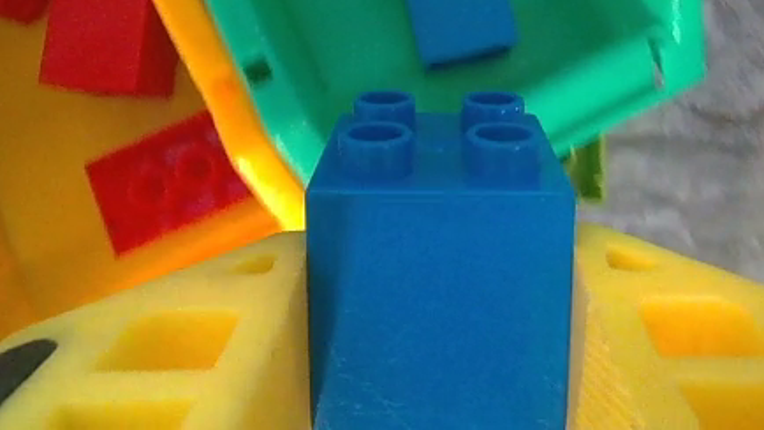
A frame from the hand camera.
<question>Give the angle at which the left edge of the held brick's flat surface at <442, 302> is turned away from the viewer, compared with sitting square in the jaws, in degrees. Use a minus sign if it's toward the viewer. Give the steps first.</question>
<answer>Normal (right, down, forward): x=-0.06, y=0.36, z=-0.93
Line between the fingertips: x=1.00, y=0.01, z=-0.07
Result: -1</answer>
